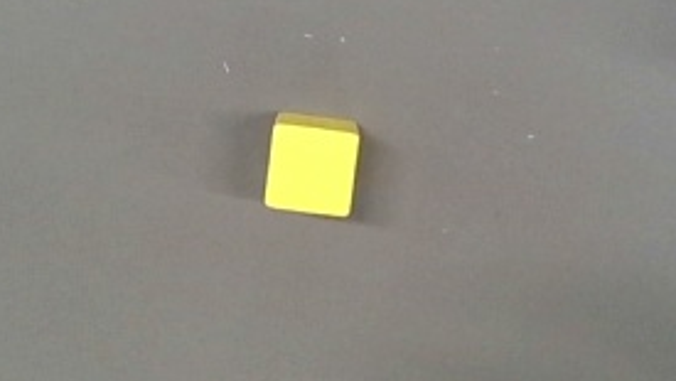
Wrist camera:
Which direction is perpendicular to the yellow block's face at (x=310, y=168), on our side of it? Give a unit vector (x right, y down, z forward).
x=0.00, y=0.16, z=-0.99
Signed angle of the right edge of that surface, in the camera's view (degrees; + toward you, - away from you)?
1
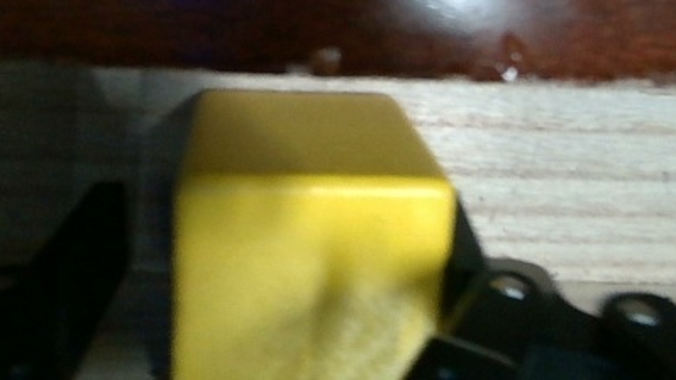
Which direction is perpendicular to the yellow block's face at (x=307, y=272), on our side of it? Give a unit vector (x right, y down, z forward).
x=0.13, y=0.41, z=-0.91
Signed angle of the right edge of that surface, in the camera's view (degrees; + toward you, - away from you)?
-6
